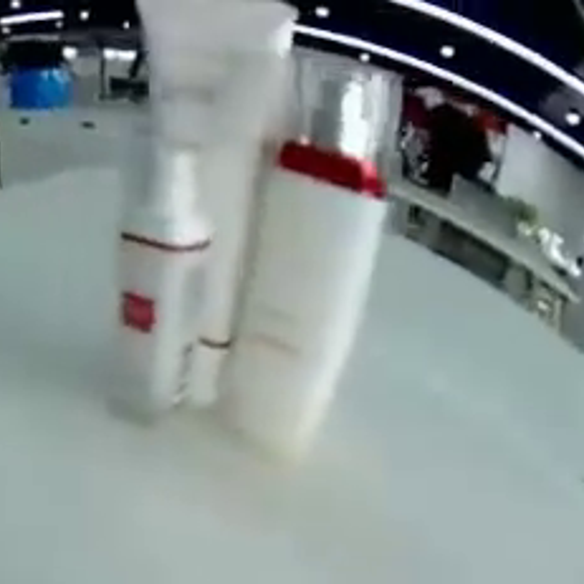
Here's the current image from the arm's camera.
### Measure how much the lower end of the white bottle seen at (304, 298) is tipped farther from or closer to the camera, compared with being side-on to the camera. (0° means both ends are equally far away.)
Farther from the camera by 20 degrees

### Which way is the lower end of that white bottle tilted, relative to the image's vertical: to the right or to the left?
To the left

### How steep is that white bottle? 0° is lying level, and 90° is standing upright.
89 degrees

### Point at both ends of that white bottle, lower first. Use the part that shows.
(258, 448) and (335, 149)

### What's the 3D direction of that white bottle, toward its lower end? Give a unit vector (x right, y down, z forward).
x=-0.28, y=0.91, z=0.31

